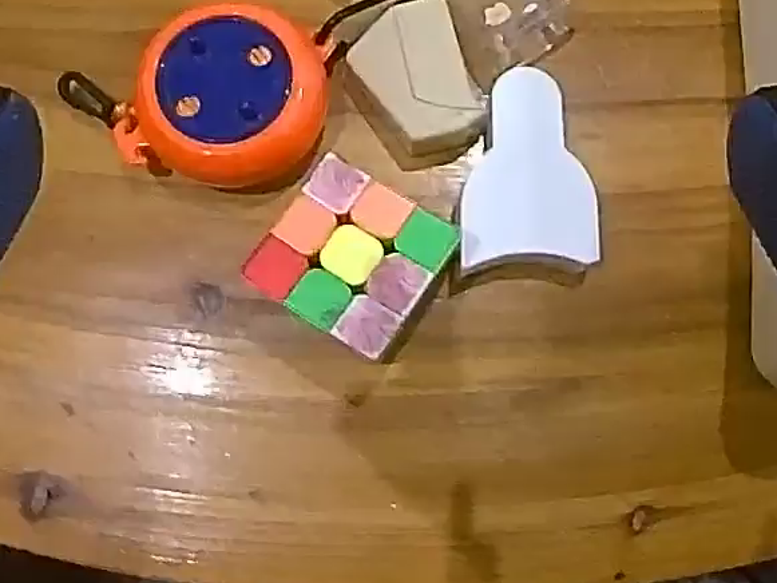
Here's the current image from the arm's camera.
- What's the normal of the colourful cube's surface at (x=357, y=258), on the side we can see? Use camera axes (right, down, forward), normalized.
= [0.01, -0.13, -0.99]
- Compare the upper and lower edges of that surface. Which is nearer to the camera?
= lower
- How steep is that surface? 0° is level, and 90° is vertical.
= 2 degrees
